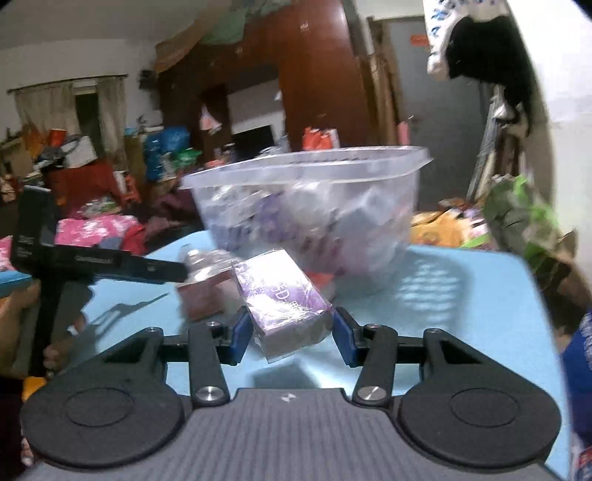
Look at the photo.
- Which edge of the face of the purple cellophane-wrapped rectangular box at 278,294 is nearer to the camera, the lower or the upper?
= Lower
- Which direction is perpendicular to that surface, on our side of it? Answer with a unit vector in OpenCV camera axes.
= x=-0.07, y=-0.87, z=-0.50
